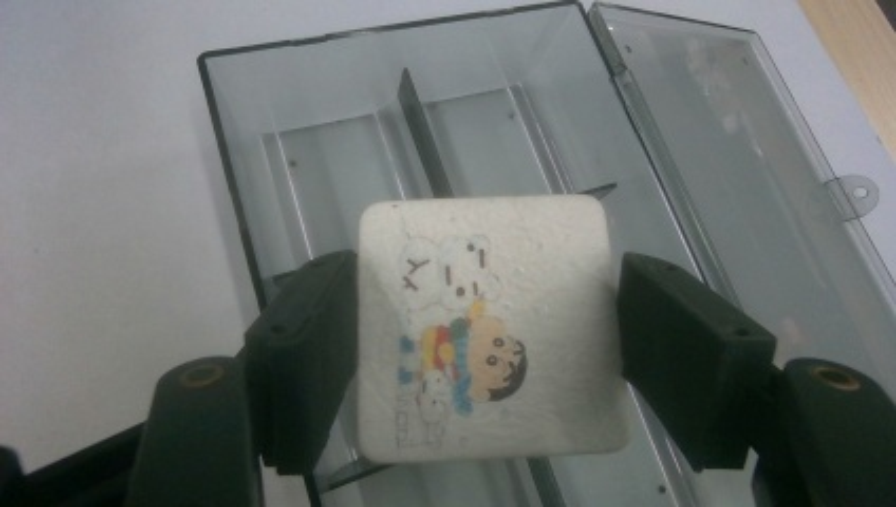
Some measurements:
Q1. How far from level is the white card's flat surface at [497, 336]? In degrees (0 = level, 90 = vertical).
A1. 12 deg

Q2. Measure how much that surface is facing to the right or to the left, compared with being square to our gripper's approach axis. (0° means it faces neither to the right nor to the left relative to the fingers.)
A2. 0 deg

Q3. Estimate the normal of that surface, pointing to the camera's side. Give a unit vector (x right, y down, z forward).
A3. x=0.01, y=-0.16, z=-0.99

